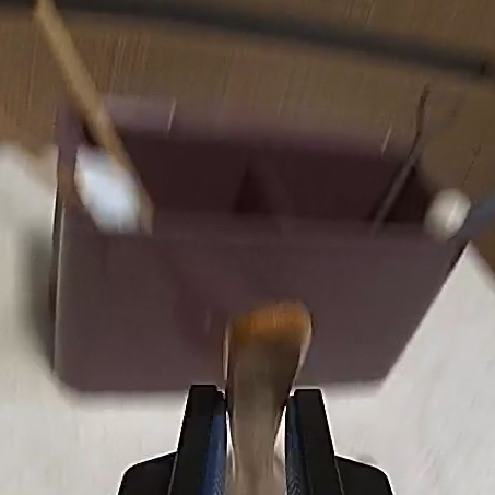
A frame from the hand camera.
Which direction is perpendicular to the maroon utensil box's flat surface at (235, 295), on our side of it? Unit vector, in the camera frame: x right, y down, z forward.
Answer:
[0.22, 0.64, -0.73]
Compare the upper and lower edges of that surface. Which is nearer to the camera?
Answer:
Upper
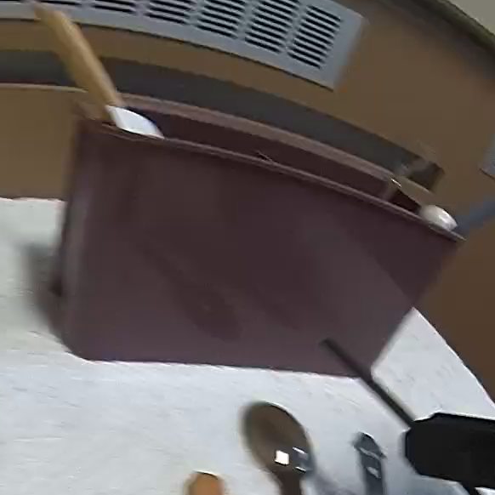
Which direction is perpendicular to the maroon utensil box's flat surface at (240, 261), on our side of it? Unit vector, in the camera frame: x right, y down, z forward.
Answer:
[0.33, 0.47, -0.82]
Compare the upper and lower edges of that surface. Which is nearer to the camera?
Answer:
Upper
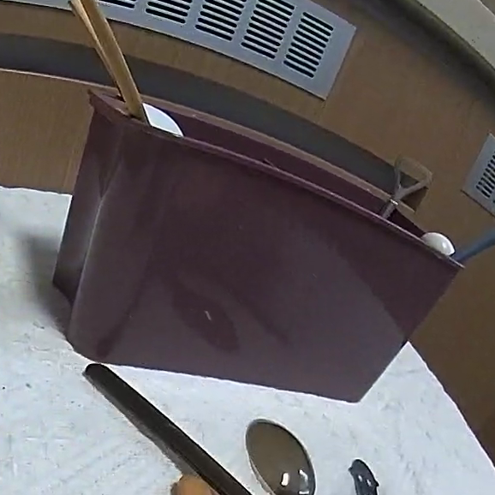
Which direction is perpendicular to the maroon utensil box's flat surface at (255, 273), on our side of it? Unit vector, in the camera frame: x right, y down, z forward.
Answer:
[0.35, 0.48, -0.80]
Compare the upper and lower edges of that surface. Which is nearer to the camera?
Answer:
Upper
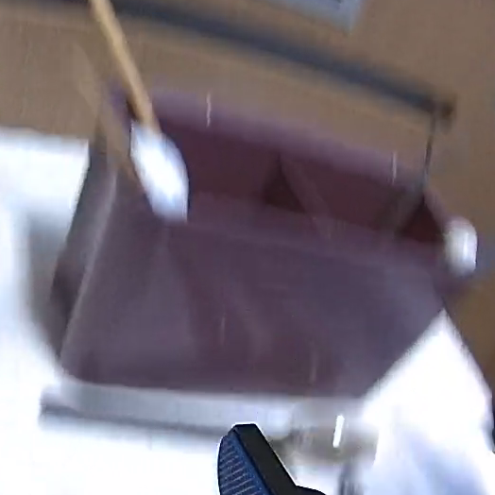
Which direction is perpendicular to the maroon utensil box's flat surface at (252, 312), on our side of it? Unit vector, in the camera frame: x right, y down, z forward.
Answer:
[0.29, 0.66, -0.69]
